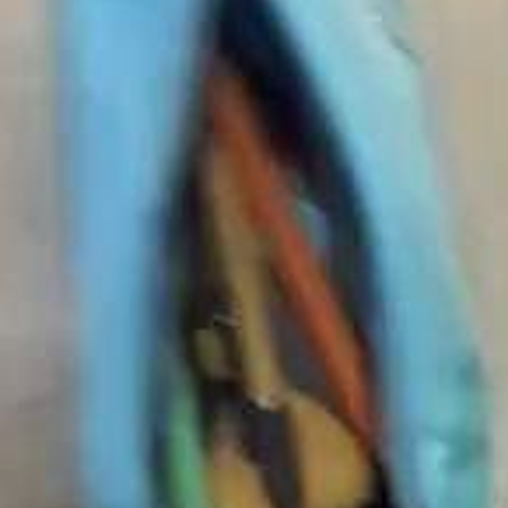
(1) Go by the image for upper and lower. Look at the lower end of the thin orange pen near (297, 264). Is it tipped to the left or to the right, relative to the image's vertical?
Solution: Right.
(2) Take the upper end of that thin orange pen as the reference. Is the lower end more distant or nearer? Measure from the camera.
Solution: Nearer.
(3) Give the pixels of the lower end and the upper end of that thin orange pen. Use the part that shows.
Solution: (378, 444) and (209, 68)
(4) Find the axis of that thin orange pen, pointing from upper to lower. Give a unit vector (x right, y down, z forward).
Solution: x=0.40, y=0.90, z=-0.19
